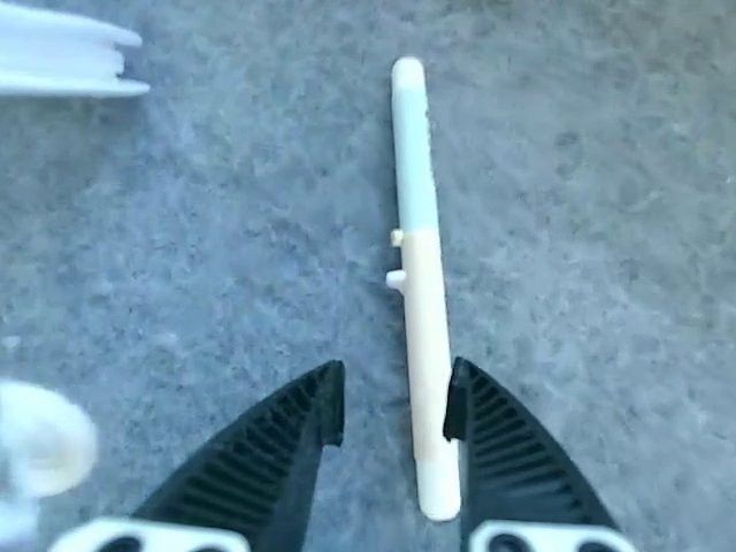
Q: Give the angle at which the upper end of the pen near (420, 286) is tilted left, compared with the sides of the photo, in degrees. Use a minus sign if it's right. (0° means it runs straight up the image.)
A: 4
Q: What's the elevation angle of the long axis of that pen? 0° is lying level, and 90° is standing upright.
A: 0°
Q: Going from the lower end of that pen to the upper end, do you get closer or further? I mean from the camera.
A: further
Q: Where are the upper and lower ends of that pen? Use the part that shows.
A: (403, 57) and (438, 520)
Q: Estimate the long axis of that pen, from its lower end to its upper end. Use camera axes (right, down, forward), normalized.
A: (-0.05, -0.96, 0.27)
